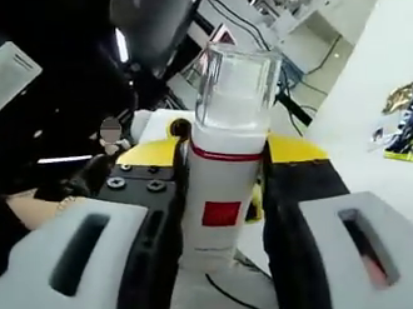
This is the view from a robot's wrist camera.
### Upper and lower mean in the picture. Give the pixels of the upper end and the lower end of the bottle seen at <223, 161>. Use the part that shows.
<241, 46> and <203, 271>

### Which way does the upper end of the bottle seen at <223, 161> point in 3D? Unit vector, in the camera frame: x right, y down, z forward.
x=0.13, y=-0.88, z=-0.45

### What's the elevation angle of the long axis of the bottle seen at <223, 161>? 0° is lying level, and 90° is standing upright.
36 degrees

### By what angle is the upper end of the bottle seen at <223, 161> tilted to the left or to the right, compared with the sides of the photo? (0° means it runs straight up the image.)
to the right by 10 degrees

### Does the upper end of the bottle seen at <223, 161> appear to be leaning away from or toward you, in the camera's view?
toward me

